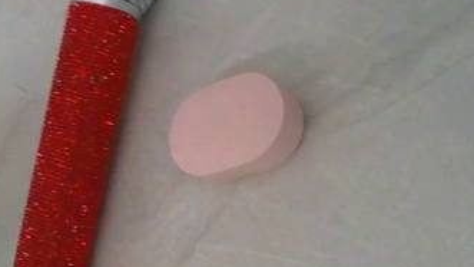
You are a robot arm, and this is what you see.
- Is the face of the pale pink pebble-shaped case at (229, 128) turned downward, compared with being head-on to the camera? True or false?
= false
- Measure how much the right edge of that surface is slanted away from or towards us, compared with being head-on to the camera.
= towards by 34°
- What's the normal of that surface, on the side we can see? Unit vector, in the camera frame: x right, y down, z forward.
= [-0.53, -0.22, -0.82]
